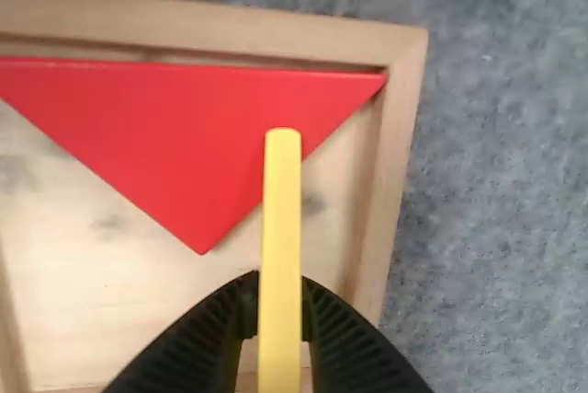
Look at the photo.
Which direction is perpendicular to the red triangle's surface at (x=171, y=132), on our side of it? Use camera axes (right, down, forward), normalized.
(0.25, 0.31, -0.92)
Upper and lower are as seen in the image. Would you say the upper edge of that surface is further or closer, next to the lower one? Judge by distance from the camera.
closer
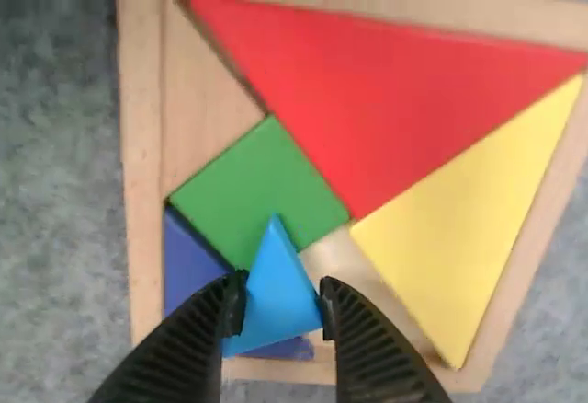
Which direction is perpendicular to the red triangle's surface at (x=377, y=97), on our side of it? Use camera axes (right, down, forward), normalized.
(0.11, 0.34, -0.94)
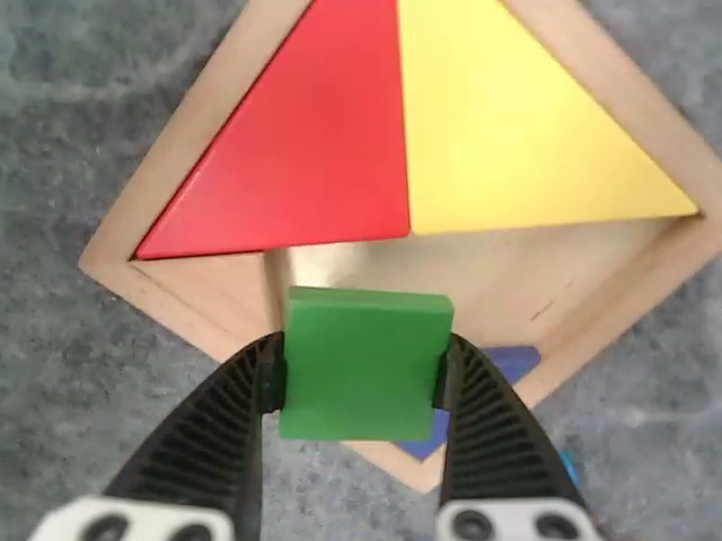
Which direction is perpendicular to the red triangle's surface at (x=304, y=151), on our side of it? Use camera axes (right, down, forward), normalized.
(-0.03, 0.38, -0.92)
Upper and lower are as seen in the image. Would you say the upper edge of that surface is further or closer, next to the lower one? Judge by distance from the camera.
closer
